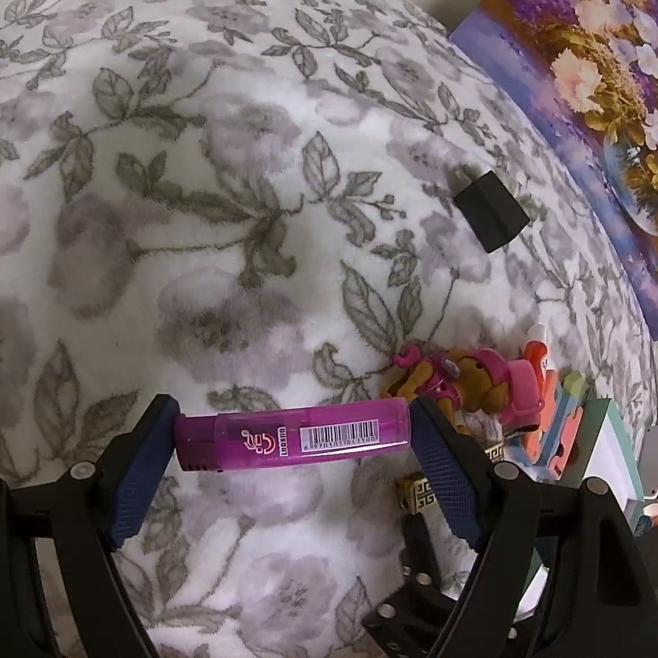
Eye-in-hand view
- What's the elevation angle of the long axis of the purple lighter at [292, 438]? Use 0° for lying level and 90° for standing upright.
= 14°.
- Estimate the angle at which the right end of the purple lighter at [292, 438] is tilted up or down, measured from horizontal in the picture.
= 6° up.
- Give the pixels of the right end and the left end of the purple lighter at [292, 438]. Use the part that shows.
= [410, 421] and [174, 444]
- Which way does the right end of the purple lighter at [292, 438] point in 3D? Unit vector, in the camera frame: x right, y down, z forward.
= x=0.98, y=-0.09, z=0.16
